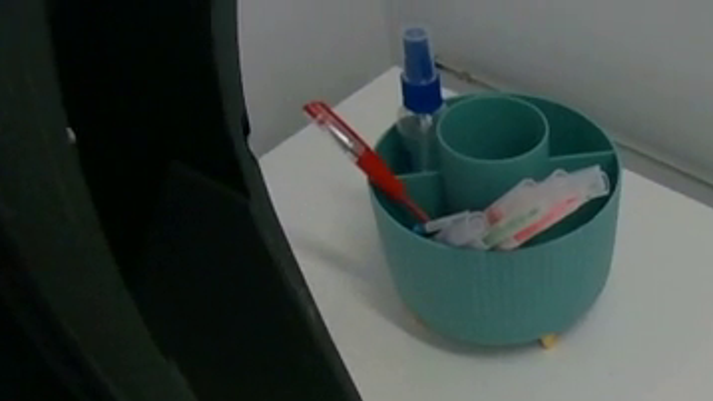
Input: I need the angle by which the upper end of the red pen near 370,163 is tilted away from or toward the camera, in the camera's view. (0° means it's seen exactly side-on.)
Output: Toward by 5 degrees
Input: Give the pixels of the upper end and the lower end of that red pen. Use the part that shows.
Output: 310,99 and 425,222
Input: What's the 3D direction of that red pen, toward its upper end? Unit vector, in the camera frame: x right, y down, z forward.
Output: [-0.70, -0.71, -0.11]
